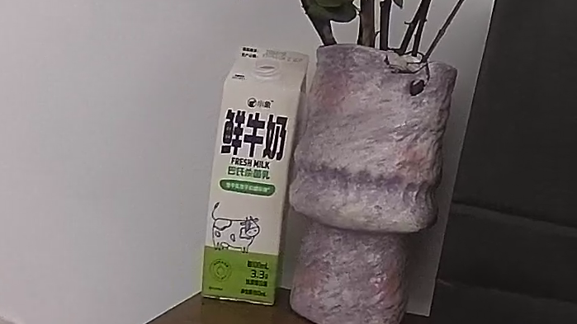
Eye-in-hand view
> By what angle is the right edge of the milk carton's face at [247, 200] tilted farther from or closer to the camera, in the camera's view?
Closer to the camera by 10°
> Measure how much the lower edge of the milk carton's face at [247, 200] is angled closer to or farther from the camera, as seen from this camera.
Farther from the camera by 7°
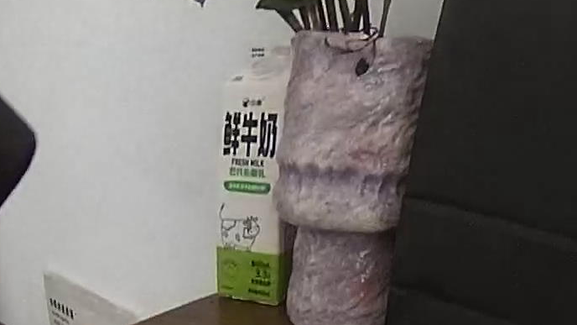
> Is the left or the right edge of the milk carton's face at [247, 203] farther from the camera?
The left edge
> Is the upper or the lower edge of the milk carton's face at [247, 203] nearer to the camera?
The upper edge
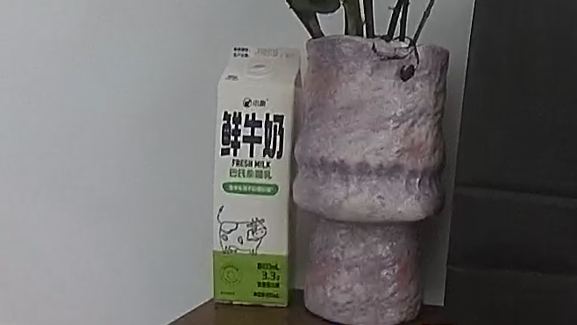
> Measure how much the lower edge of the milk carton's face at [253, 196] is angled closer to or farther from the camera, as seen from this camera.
Farther from the camera by 7°
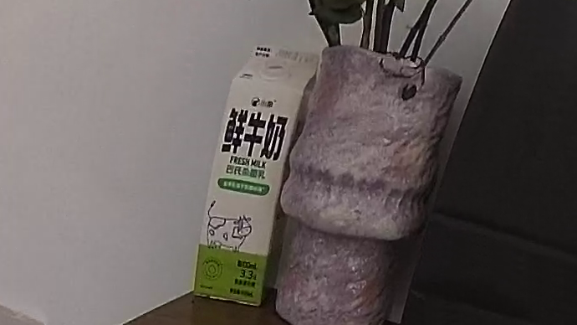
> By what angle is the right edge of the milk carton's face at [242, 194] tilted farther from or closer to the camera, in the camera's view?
Closer to the camera by 17°
